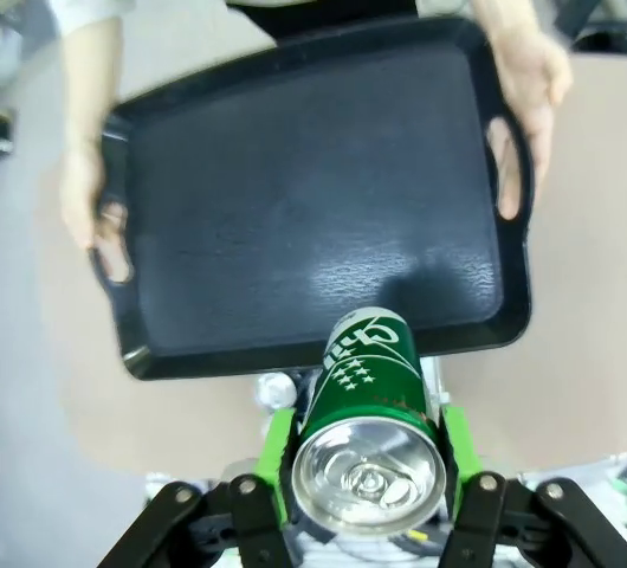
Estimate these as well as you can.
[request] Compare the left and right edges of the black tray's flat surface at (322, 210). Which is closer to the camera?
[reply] Right
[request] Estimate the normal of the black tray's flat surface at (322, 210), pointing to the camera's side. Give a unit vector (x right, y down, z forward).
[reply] [-0.30, 0.11, -0.95]
